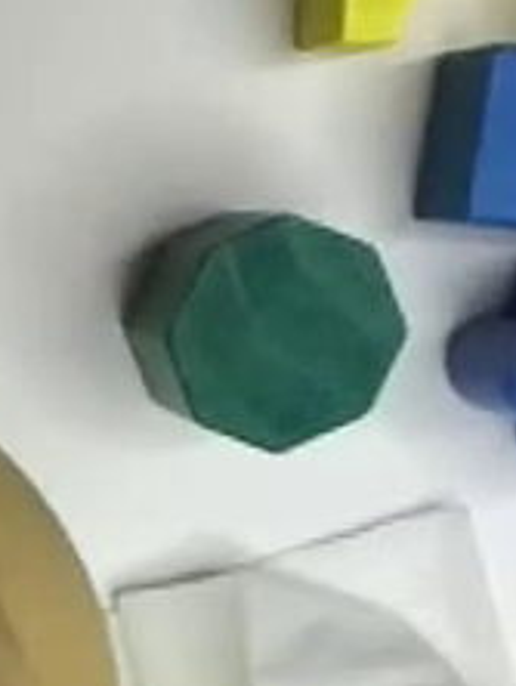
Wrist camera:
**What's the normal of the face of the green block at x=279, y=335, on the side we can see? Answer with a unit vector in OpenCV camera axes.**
x=0.21, y=0.07, z=-0.98

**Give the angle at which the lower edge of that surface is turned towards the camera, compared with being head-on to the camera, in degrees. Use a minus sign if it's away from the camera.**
-4

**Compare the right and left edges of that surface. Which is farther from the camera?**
Right

